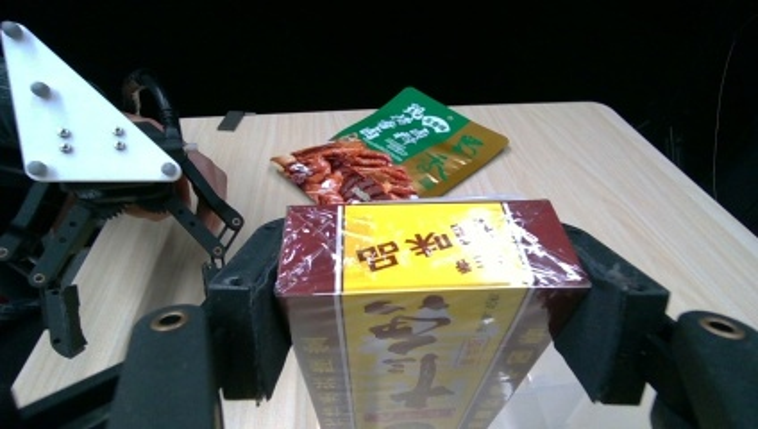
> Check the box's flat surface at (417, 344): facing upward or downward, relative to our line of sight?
down
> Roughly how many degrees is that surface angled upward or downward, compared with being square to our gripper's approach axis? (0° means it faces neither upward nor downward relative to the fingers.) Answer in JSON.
{"direction": "down", "degrees": 26}
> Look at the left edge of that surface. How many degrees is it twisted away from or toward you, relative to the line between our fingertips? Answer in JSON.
{"direction": "toward", "degrees": 3}
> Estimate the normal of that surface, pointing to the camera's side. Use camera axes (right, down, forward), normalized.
x=0.05, y=0.69, z=-0.72
